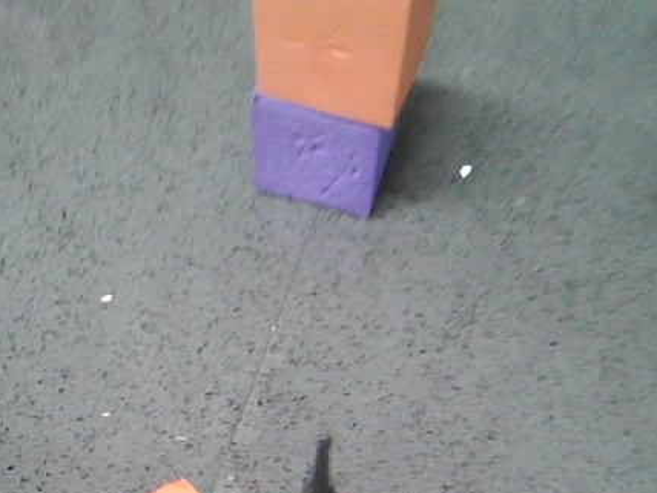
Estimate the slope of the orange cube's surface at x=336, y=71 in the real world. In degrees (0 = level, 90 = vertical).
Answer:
89°
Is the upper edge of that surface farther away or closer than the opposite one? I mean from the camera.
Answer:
closer
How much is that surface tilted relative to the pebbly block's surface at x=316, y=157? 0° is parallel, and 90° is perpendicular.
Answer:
2°
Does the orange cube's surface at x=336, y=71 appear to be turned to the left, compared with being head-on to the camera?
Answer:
yes
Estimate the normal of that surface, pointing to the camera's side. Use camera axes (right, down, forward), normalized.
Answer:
[-0.30, 0.76, -0.58]
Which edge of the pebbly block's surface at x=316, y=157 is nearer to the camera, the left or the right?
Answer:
the right edge
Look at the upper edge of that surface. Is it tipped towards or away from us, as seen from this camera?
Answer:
towards
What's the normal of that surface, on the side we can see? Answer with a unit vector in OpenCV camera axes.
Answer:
[-0.28, 0.75, -0.60]
